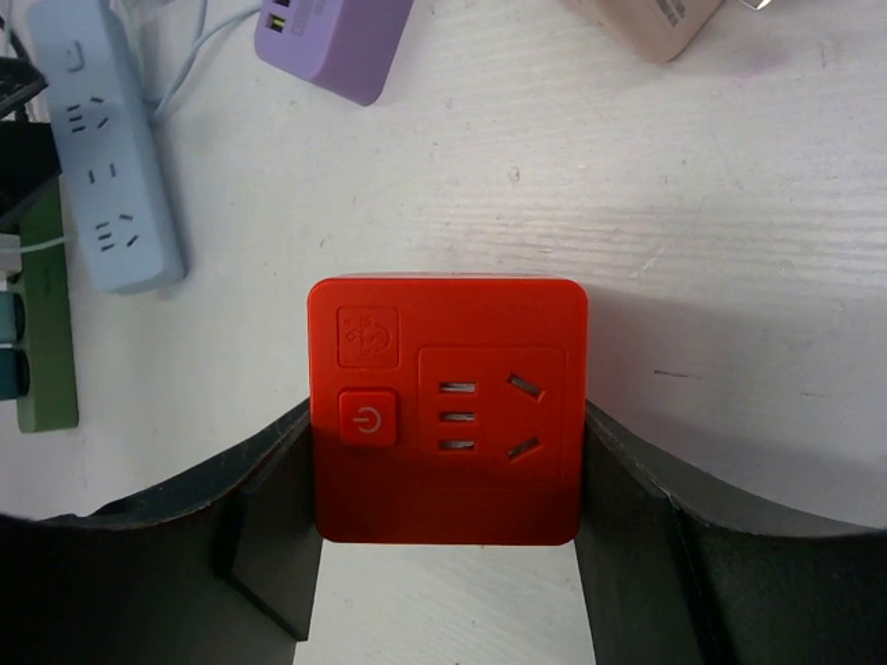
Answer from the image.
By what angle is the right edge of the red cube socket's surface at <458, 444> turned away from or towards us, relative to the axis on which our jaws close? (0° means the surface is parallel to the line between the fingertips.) 2 deg towards us.
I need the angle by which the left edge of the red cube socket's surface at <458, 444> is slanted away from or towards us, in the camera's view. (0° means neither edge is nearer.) 1 deg away from us.
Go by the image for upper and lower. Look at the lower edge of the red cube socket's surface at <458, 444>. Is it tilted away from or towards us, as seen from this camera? Away from us.
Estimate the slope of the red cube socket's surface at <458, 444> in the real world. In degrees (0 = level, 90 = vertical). 36 deg.
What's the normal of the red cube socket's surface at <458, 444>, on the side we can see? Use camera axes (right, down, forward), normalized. [-0.05, 0.11, -0.99]
